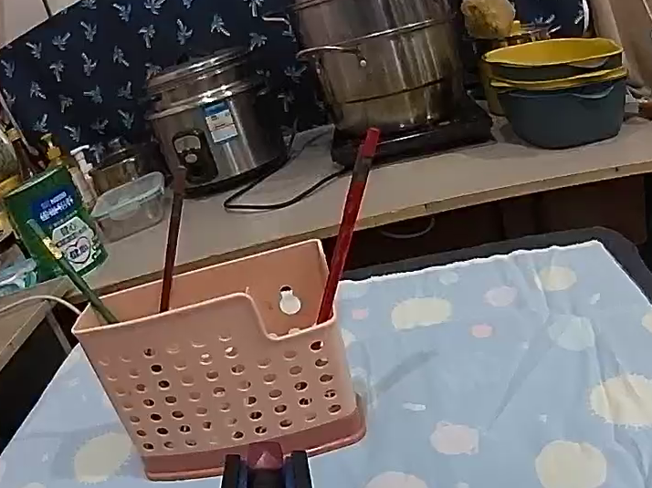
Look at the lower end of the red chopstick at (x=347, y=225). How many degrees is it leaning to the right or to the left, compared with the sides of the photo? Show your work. Ends: lower (x=321, y=324); upper (x=372, y=126)
Result: Left by 14 degrees
